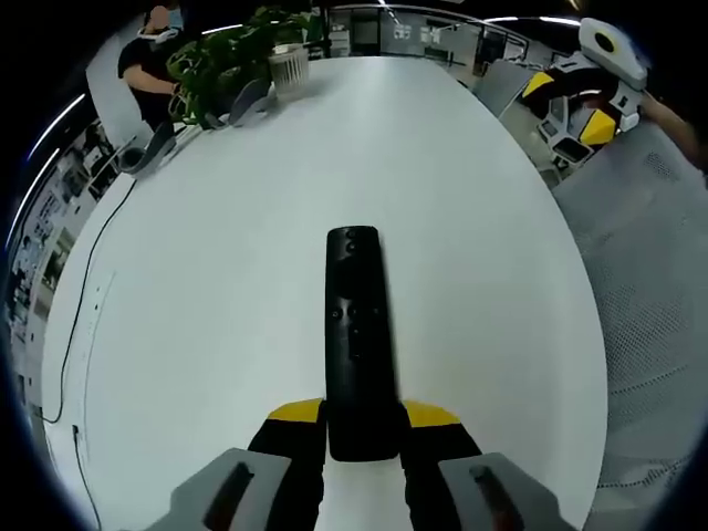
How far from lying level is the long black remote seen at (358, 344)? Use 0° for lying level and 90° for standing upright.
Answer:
1°.
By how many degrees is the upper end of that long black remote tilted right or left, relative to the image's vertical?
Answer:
3° left.
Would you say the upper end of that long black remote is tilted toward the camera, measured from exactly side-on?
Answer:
No.
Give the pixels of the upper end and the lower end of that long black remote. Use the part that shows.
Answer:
(353, 226) and (366, 461)
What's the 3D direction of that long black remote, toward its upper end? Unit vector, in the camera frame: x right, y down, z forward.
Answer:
x=-0.04, y=-0.85, z=0.53
